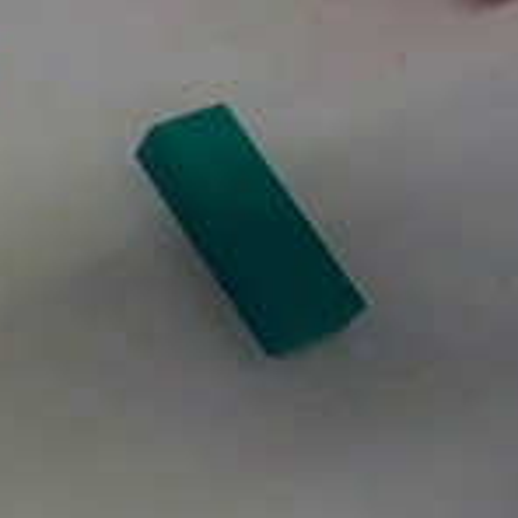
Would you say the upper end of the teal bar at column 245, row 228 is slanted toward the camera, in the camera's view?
nope
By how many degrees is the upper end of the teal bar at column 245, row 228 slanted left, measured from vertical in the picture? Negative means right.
34
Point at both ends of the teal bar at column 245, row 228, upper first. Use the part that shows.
column 169, row 118 and column 322, row 340
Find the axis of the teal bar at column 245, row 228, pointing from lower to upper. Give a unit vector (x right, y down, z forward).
(-0.52, -0.81, 0.27)
